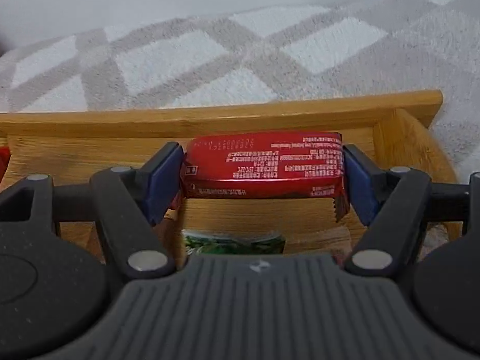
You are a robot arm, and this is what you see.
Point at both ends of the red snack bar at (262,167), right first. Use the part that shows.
(344,163) and (180,167)
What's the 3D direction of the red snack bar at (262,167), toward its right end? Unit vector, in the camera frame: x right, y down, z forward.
x=0.99, y=-0.01, z=-0.14
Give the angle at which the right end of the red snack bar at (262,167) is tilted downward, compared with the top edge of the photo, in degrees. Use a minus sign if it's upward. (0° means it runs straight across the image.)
-1
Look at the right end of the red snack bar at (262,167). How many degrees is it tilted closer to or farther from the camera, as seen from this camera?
5° closer
